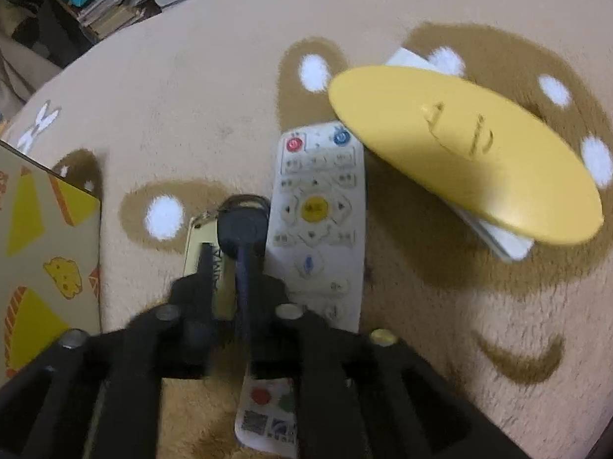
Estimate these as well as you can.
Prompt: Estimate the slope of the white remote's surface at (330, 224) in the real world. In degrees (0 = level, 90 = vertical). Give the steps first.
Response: Normal (right, down, forward): x=-0.23, y=-0.30, z=-0.93
Up: x=-0.22, y=-0.27, z=-0.94
Result: 2 deg

